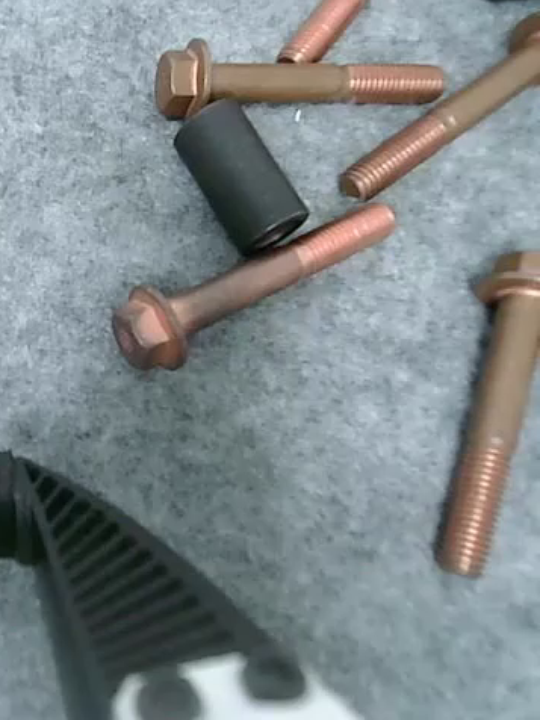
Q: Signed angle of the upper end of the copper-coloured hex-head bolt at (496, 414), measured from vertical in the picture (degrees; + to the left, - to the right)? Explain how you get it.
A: Ends: upper (532, 251); lower (459, 574)
Result: -13
